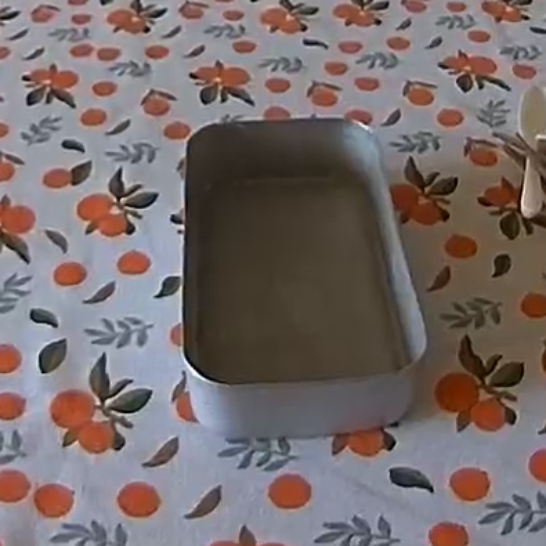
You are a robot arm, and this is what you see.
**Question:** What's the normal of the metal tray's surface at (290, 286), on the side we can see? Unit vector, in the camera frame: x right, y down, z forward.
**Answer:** (0.00, -0.65, -0.76)

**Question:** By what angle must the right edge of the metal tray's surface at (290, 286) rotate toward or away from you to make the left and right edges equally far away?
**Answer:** turn it toward me by 1 degree

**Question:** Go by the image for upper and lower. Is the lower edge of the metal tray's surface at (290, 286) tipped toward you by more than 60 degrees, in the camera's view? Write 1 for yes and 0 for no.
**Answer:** 0

